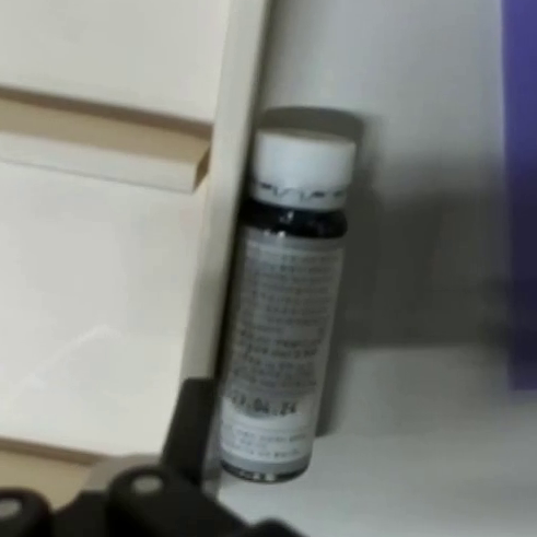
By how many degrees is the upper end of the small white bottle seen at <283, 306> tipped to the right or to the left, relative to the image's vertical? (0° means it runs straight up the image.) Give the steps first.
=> Ends: upper <306, 130>; lower <260, 481>
Result: 8 degrees right
